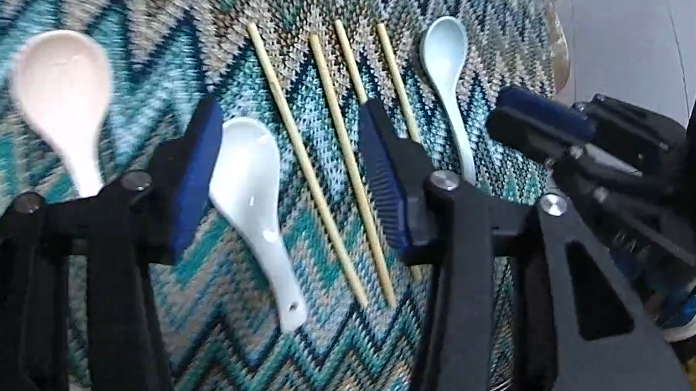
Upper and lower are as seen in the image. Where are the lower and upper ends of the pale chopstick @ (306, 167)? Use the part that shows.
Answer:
(365, 308) and (251, 22)
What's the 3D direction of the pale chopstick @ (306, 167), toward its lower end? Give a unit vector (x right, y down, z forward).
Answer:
(0.35, 0.89, 0.28)
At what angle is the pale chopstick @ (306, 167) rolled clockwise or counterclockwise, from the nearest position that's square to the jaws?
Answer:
24° counterclockwise
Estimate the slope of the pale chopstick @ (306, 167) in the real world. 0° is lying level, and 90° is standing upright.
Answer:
0°
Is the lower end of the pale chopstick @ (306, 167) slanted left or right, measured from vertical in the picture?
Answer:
right
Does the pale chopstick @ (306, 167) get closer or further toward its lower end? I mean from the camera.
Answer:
further
